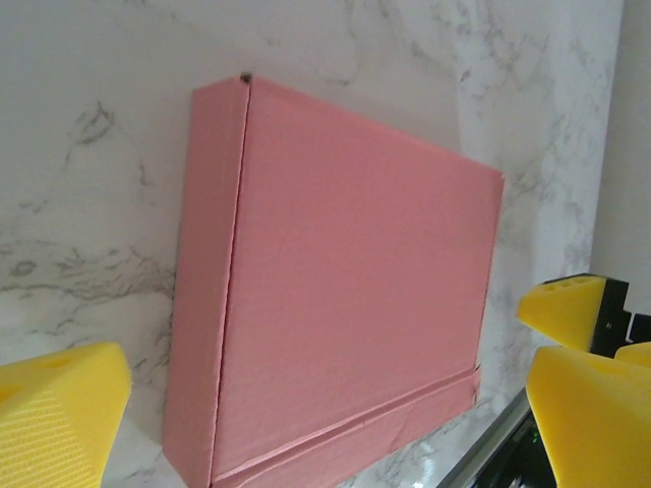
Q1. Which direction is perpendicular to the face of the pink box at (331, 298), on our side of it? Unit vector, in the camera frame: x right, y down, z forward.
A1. [0.70, 0.15, -0.70]

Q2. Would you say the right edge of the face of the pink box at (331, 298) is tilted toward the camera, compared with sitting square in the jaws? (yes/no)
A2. No

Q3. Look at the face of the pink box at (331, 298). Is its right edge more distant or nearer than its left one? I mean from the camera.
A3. More distant

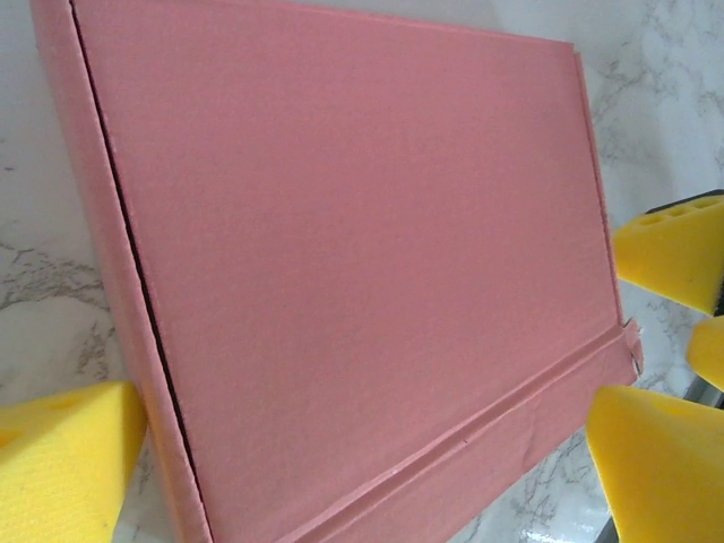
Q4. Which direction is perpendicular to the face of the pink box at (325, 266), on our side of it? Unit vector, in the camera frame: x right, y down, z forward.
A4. [0.55, -0.06, -0.83]

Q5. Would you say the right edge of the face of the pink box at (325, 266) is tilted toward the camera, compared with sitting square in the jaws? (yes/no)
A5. No

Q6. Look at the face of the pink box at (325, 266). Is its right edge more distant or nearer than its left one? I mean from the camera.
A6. More distant

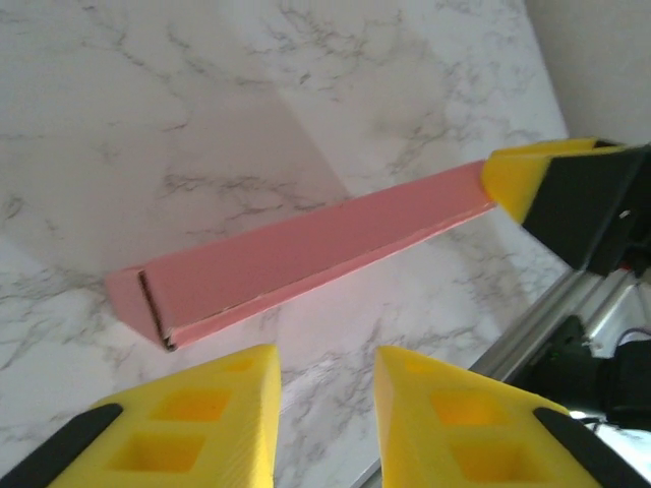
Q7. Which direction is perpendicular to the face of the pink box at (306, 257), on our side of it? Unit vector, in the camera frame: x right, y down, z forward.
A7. [0.40, -0.35, -0.85]

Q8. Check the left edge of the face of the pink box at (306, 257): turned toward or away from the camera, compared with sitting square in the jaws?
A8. Toward

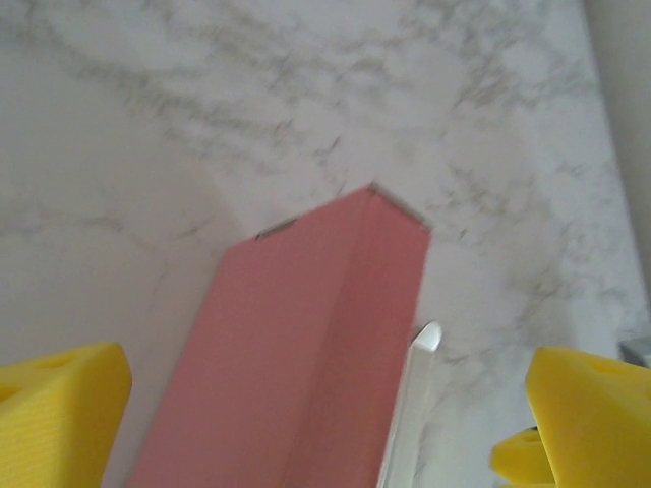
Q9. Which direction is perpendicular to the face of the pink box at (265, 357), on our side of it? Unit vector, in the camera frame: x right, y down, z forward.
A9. [-0.77, -0.43, -0.47]

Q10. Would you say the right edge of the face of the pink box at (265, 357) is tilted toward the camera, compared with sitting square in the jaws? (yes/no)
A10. Yes

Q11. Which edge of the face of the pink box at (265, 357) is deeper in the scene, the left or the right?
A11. Left

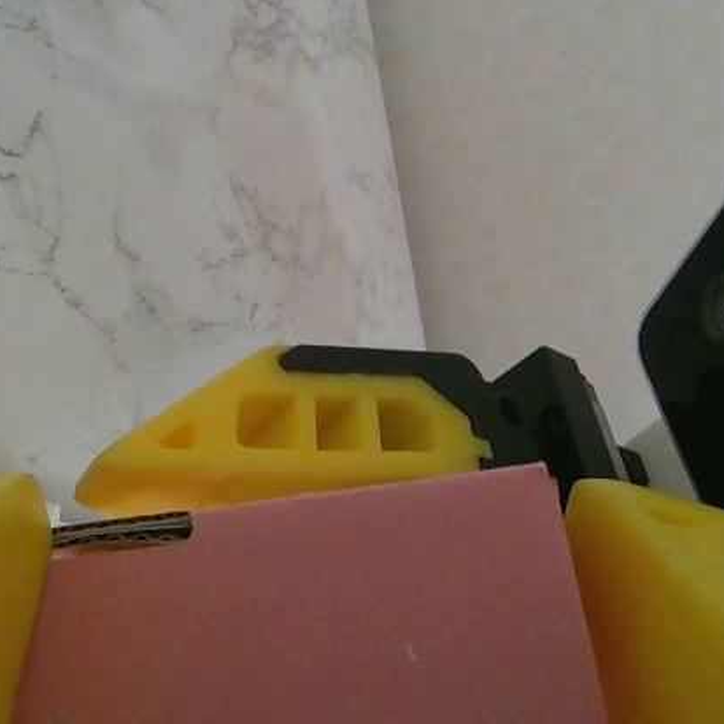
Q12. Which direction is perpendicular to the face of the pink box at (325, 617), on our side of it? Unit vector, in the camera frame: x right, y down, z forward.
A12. [-0.07, -0.42, -0.91]

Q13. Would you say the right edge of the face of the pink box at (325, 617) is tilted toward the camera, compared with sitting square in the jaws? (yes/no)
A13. Yes

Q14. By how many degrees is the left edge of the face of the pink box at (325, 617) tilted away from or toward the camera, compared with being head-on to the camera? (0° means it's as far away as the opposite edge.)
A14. 7° away

